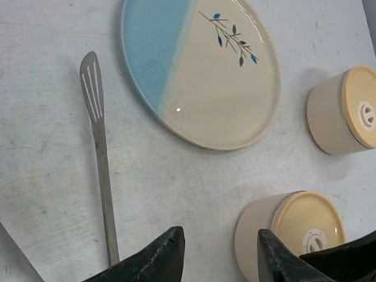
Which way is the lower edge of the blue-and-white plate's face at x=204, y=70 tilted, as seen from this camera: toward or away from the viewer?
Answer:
Toward.
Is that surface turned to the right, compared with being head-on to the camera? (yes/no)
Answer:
Yes.
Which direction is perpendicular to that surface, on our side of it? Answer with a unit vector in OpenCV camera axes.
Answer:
(0.49, -0.22, -0.85)
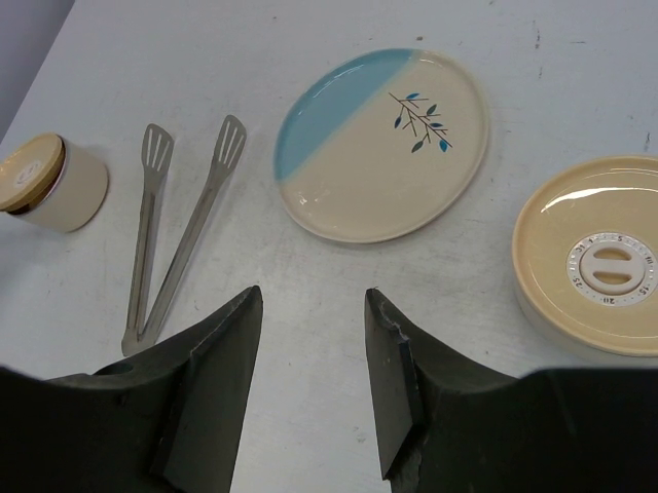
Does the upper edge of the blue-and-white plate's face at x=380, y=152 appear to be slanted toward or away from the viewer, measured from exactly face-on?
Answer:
Away.
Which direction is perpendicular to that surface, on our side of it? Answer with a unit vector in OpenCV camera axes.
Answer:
(-0.39, -0.32, -0.86)
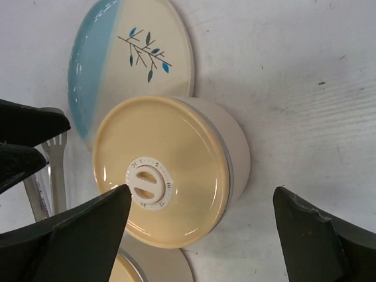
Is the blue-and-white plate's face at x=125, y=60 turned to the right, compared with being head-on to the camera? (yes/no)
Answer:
No.
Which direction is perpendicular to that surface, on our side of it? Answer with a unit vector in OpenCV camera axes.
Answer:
(-0.60, 0.03, -0.80)
